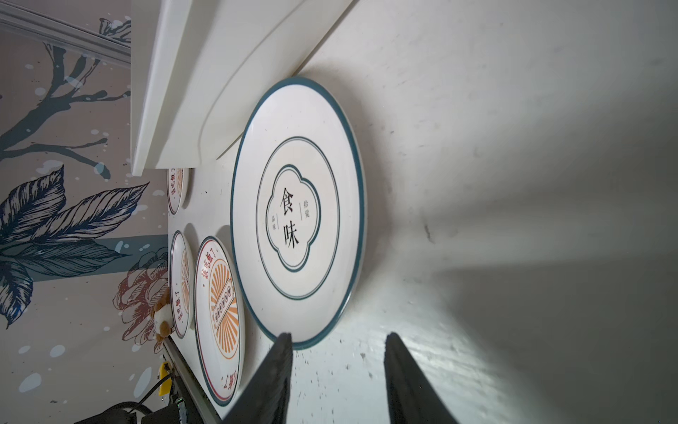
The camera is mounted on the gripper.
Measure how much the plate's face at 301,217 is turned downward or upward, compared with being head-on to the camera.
Down by 1°.

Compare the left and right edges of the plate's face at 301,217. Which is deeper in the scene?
Left.

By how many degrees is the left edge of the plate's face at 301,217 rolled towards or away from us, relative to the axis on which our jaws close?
Away by 48°.

